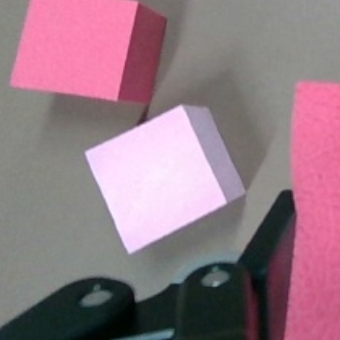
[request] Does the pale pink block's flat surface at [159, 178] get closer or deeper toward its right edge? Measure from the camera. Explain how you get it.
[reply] Normal (right, down, forward): [-0.28, 0.05, -0.96]
Result: Closer.
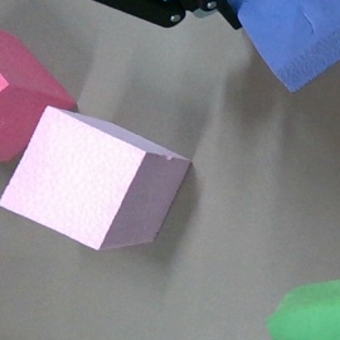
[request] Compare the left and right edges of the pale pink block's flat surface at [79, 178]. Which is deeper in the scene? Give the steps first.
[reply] Normal (right, down, forward): [-0.40, -0.06, -0.91]
Result: Left.
